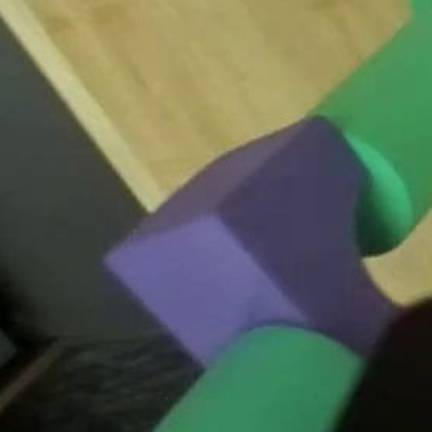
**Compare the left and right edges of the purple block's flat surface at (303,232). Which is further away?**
Right.

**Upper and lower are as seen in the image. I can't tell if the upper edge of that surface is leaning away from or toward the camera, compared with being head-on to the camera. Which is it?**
Away.

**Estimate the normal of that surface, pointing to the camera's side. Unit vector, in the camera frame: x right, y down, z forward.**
(0.62, -0.19, -0.76)

